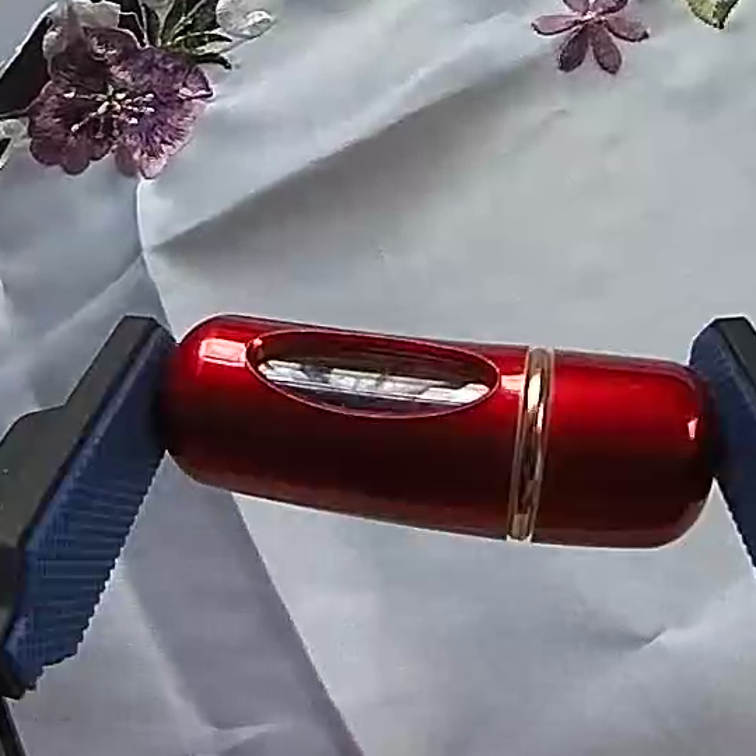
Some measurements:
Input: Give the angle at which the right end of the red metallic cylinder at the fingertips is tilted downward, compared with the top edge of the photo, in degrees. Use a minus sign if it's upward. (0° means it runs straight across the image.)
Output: 9
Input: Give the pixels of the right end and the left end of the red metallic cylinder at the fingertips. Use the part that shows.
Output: (712, 470) and (161, 382)
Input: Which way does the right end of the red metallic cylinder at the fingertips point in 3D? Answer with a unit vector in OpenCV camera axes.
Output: (0.98, 0.17, -0.14)
